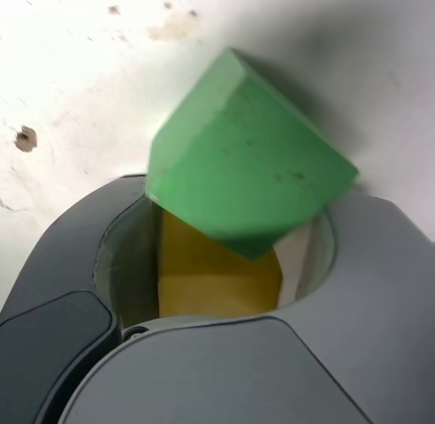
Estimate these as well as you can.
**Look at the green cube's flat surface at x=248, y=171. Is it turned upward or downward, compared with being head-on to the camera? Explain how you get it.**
Normal (right, down, forward): (0.07, 0.44, -0.89)
Result: Downward

